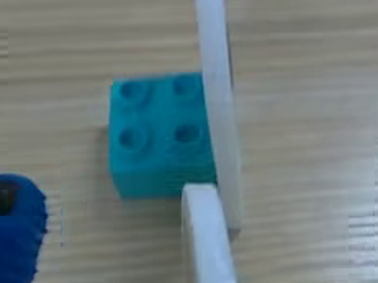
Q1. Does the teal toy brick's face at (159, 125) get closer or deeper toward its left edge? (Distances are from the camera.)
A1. deeper

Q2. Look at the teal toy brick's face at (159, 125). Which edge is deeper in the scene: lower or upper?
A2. upper

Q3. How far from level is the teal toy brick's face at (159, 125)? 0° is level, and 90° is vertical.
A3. 4°

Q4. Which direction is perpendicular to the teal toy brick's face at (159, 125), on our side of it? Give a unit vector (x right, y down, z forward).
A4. x=-0.12, y=-0.44, z=-0.89

